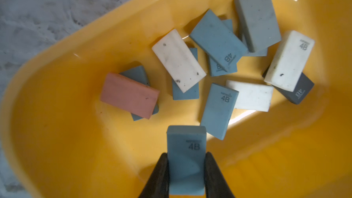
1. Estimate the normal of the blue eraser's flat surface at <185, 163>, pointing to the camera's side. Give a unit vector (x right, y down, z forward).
[-0.03, 0.19, -0.98]
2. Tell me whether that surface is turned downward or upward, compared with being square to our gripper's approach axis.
up
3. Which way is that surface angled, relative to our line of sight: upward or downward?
down
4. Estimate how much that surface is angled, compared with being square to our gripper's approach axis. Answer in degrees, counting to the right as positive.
4
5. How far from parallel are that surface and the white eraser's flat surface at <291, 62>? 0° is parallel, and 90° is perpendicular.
4 degrees
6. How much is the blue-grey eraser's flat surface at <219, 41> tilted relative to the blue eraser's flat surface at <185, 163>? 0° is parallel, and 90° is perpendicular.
4 degrees
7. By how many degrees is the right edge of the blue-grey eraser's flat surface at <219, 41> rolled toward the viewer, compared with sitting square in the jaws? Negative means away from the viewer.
-5
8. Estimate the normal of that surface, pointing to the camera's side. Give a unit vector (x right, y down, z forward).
[0.01, 0.24, -0.97]
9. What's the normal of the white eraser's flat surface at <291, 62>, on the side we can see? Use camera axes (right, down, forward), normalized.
[-0.02, 0.25, -0.97]
